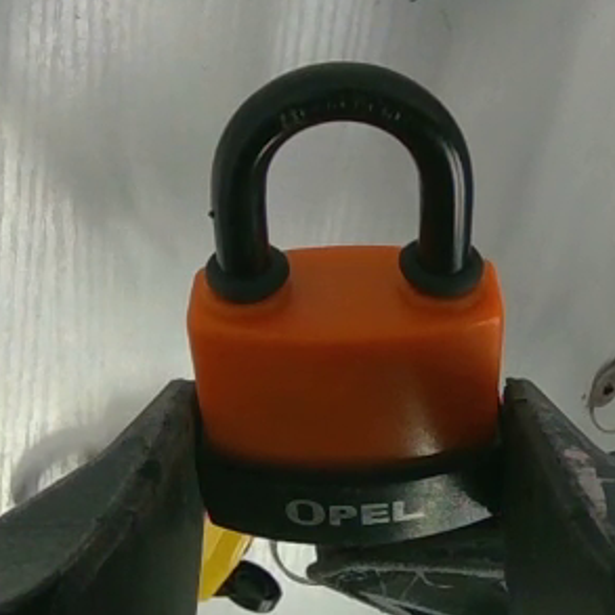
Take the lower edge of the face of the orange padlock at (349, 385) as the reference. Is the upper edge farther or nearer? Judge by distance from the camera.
Nearer
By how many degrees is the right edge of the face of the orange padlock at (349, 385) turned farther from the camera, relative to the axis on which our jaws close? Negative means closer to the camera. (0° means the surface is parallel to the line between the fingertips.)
1
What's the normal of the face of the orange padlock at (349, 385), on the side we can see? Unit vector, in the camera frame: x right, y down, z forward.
(-0.03, 0.49, -0.87)
